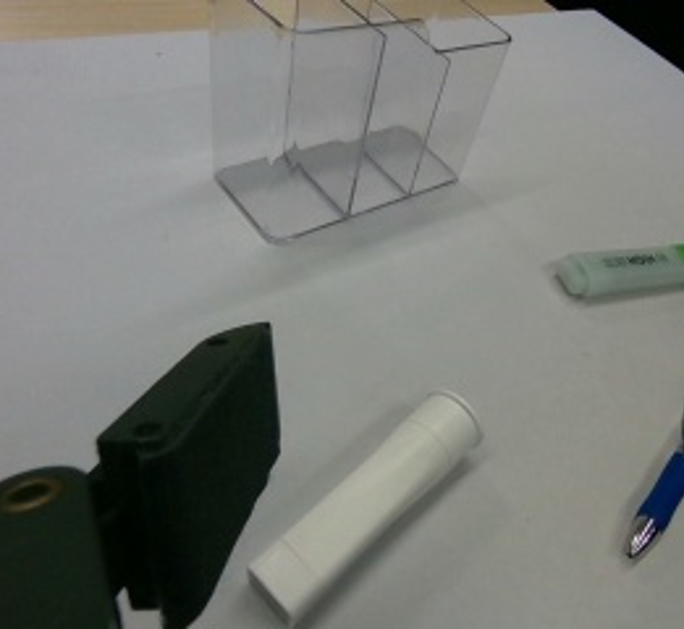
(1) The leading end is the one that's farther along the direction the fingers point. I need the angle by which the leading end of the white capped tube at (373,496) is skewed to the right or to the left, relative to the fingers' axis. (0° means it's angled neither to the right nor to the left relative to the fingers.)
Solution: right by 41 deg
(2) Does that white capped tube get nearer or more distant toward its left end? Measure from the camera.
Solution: nearer
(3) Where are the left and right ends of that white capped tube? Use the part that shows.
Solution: (268,601) and (466,404)
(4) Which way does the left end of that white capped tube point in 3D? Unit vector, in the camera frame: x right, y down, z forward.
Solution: [-0.72, 0.50, -0.48]
